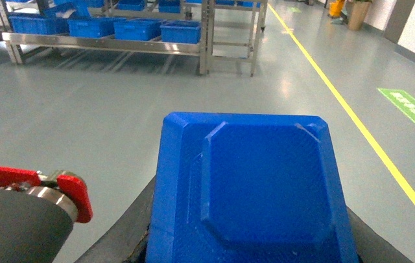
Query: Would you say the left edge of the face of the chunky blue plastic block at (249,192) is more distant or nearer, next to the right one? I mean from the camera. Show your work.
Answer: Normal (right, down, forward): x=0.08, y=-0.12, z=-0.99
Result: nearer
